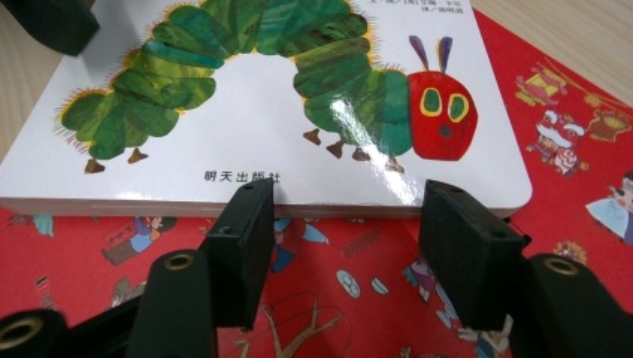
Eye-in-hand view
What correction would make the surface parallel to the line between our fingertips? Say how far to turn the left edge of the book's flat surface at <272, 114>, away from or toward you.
turn it away from me by 1°

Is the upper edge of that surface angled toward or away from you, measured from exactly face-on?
away

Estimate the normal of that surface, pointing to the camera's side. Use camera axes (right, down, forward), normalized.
x=0.02, y=-0.46, z=-0.89

